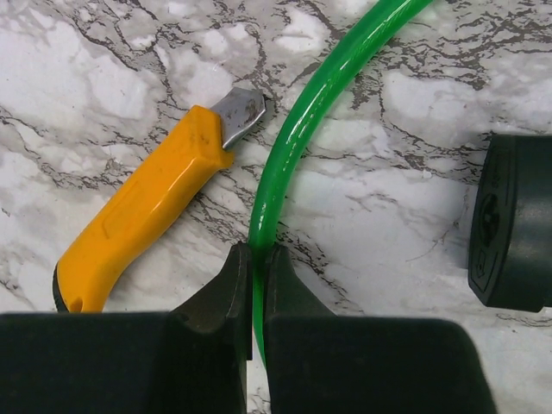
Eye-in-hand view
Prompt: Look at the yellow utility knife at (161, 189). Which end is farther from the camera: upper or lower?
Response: Lower

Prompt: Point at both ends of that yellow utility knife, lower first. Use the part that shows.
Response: (53, 306) and (256, 88)

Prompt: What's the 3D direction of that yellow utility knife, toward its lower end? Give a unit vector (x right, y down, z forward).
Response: x=-0.71, y=0.65, z=0.26

